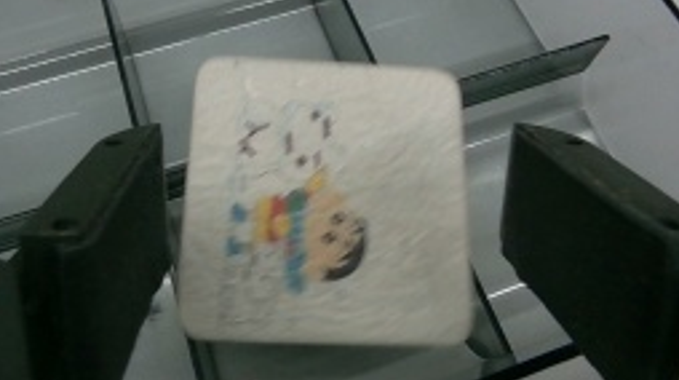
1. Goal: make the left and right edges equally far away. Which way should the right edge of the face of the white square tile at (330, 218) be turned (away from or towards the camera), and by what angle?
turn it towards the camera by 6 degrees
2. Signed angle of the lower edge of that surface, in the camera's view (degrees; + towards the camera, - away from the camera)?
7
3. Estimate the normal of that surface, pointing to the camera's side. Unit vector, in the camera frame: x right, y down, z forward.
(0.12, -0.17, -0.98)
